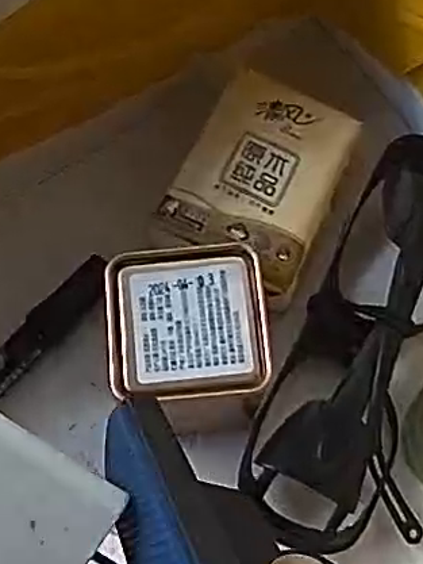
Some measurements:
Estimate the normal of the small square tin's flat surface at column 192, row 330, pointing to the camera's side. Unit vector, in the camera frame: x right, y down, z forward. x=0.05, y=-0.37, z=-0.93
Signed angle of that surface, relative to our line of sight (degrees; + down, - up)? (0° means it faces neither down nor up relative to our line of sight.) -18
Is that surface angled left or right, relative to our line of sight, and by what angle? right by 2°
